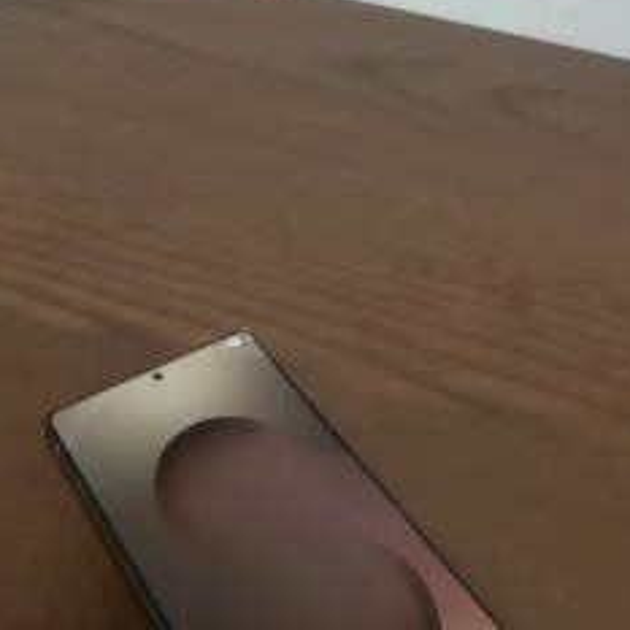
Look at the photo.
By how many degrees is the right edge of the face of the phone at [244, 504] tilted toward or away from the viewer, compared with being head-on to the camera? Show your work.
Normal (right, down, forward): [0.11, -0.67, -0.74]
Result: away by 4 deg
